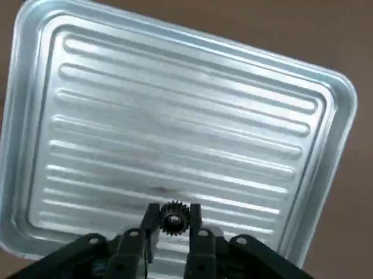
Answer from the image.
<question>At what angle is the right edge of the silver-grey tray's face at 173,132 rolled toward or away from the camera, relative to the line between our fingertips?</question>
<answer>6° away from the camera.</answer>
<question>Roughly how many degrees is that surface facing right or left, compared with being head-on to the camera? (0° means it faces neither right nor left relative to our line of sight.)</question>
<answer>2° right.</answer>
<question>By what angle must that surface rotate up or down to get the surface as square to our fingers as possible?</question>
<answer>Turn it 2° up.</answer>
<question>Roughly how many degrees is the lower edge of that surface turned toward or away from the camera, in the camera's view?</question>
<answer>7° away from the camera.</answer>
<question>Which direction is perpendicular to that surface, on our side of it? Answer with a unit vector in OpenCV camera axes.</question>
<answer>x=0.09, y=0.15, z=-0.98</answer>
